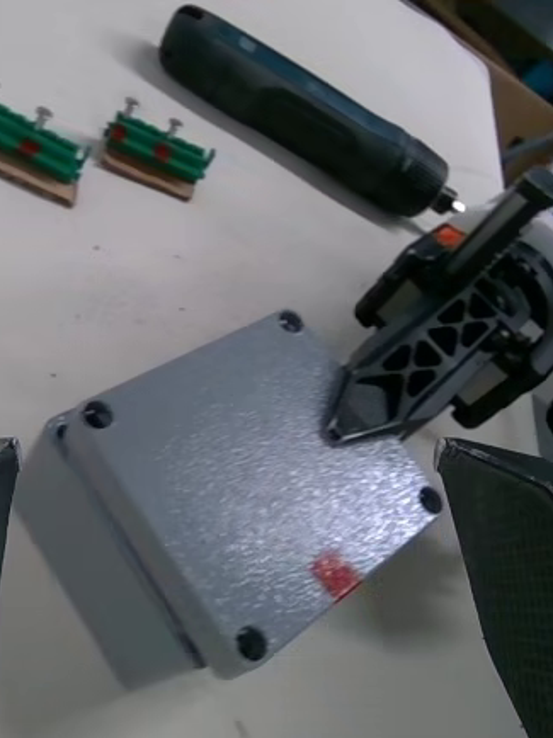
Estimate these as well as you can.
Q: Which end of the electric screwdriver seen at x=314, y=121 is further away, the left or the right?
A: Right.
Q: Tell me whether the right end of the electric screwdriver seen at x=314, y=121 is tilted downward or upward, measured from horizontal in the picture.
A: Down.
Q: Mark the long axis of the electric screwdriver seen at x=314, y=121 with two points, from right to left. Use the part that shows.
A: x=457, y=215 and x=168, y=26
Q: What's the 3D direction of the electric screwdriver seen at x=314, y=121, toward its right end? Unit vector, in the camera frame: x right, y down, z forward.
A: [0.82, 0.44, 0.37]
